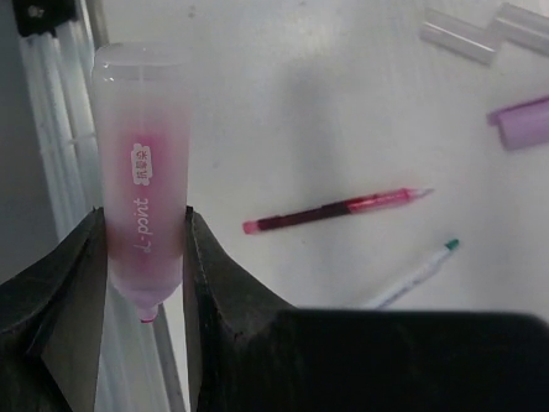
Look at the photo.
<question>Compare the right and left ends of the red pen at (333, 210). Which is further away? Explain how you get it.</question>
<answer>Ends: left (243, 229); right (432, 190)
Axis, right to left (right, down, forward): x=-0.89, y=0.21, z=0.40
Result: The left end.</answer>
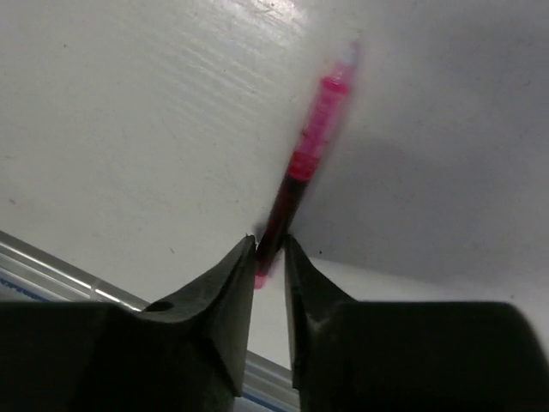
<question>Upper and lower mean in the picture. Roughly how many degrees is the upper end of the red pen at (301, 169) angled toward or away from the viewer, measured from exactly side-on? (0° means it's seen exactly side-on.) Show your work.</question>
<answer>Ends: upper (353, 41); lower (252, 286)
Axis, lower to upper (right, down, forward): x=0.26, y=-0.69, z=-0.67
Result: 41 deg toward the viewer.</answer>
